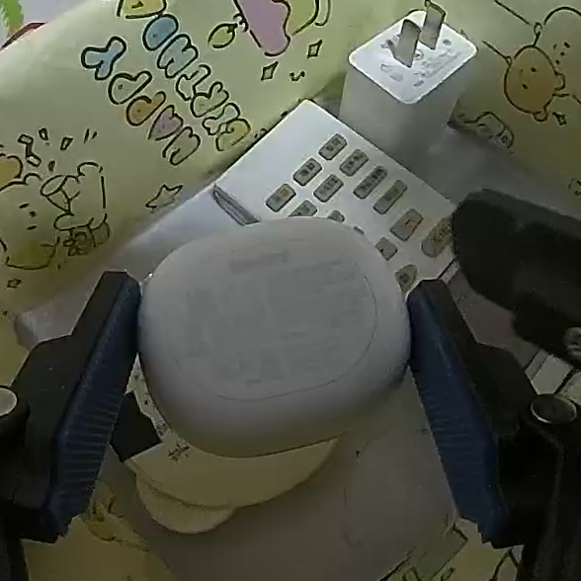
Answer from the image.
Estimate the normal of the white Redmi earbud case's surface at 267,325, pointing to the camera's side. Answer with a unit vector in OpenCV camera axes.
(0.04, -0.37, -0.93)
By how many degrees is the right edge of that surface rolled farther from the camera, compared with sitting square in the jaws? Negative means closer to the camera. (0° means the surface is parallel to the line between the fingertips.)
-1
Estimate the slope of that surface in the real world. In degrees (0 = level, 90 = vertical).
3°
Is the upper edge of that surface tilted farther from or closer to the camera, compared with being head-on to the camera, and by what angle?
farther by 19°
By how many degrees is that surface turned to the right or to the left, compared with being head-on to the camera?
0°
